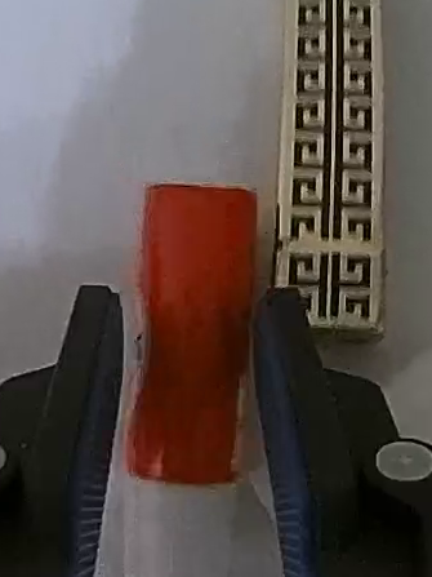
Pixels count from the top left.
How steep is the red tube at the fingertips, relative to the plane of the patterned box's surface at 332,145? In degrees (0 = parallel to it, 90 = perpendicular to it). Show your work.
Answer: Ends: lower 182,488; upper 204,182
Axis, upper to lower (right, down, forward): x=-0.06, y=1.00, z=-0.07
Other normal: x=-0.09, y=-0.16, z=-0.98
Result: 5 degrees
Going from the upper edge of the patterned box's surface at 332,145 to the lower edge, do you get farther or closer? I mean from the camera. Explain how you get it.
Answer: Normal (right, down, forward): x=-0.09, y=-0.16, z=-0.98
Result: Closer
